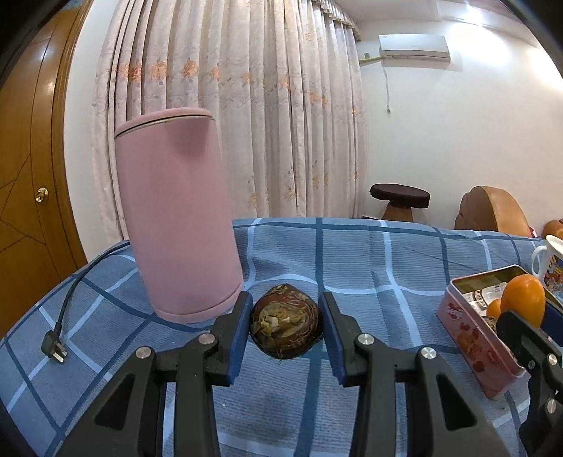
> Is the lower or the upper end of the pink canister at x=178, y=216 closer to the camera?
Upper
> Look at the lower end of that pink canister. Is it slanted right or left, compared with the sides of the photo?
Right
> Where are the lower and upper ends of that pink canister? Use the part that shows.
x=209, y=319 and x=162, y=110
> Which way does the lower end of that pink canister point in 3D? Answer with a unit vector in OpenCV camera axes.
(0.08, 0.93, 0.36)
